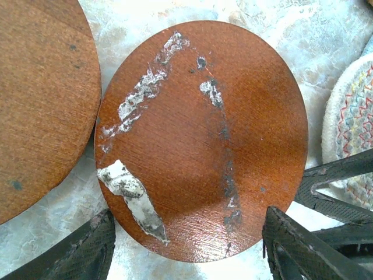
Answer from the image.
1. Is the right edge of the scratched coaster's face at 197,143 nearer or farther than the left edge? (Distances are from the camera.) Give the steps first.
Normal (right, down, forward): x=0.37, y=0.06, z=-0.93
Result: farther
